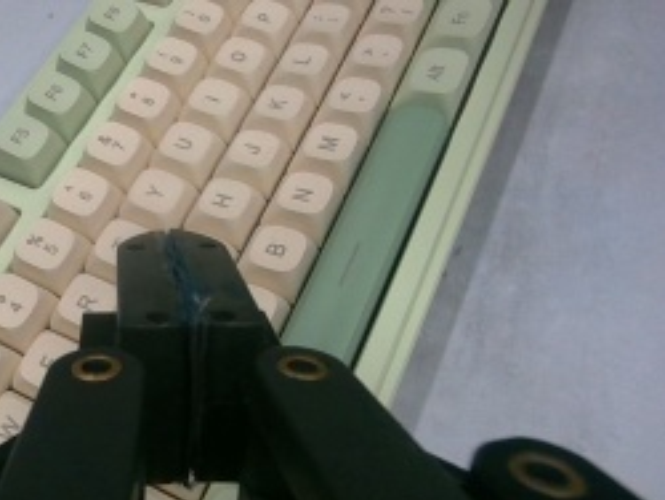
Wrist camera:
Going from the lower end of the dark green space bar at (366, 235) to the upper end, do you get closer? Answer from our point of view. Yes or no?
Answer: no
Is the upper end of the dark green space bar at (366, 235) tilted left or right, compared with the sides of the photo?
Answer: right
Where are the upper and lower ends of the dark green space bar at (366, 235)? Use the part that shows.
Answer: (425, 103) and (314, 353)
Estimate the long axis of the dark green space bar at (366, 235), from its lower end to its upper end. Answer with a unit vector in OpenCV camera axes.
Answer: x=0.33, y=-0.77, z=0.54
